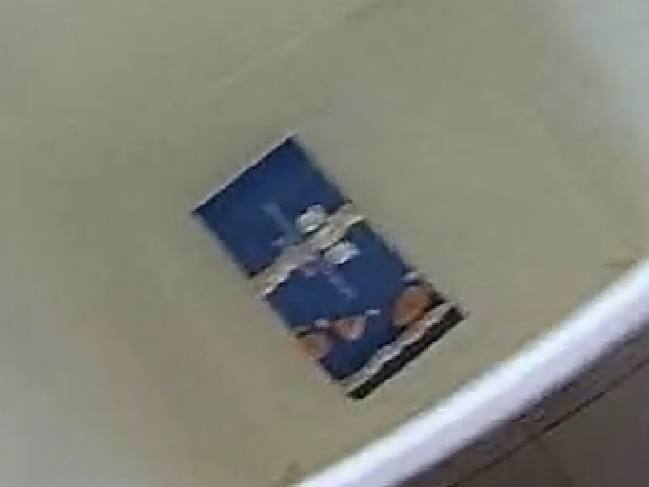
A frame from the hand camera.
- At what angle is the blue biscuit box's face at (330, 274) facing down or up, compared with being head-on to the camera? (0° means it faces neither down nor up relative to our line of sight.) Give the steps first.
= Normal (right, down, forward): (-0.18, -0.20, -0.96)
Result: 10 degrees up
